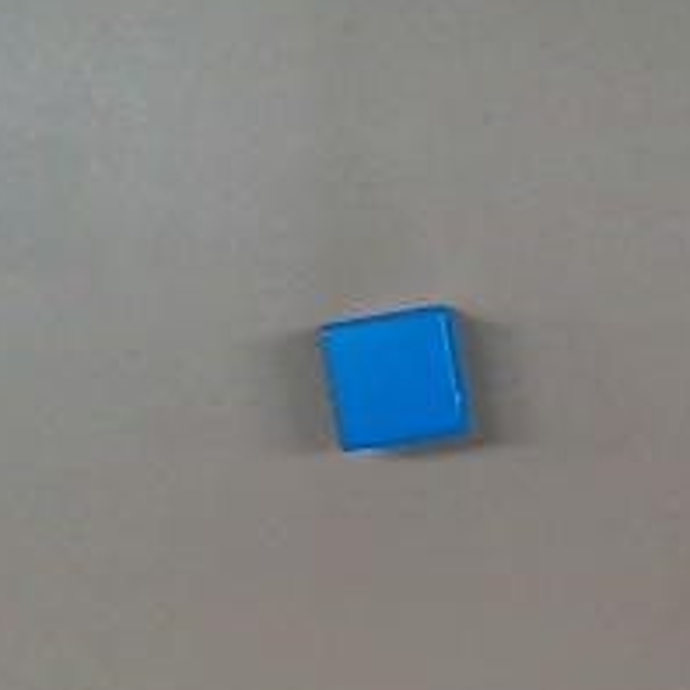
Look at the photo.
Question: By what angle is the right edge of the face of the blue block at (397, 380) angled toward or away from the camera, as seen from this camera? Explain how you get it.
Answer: Normal (right, down, forward): (-0.13, 0.07, -0.99)
Result: Toward by 5°

